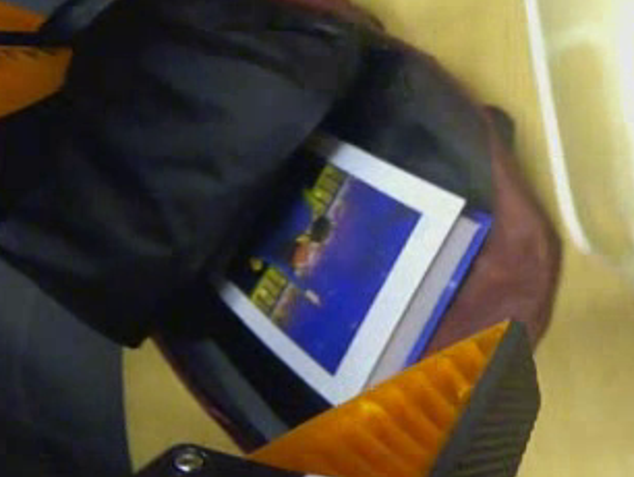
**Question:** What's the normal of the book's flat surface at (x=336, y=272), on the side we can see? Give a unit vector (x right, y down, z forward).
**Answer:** [-0.69, -0.21, -0.69]

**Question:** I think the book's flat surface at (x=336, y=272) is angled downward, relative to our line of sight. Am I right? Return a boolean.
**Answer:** false

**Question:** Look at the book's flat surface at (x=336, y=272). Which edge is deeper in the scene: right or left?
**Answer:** the left edge

